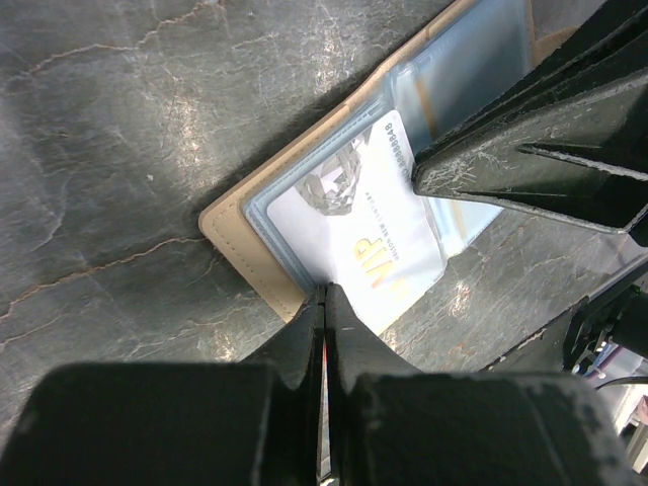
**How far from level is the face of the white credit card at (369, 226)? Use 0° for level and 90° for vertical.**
5°.

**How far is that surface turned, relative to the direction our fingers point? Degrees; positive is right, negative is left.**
32

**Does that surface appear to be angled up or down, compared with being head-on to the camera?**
Down.

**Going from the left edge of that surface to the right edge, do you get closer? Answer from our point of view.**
No.

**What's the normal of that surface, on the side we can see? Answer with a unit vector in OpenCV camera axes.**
[0.50, 0.42, -0.76]

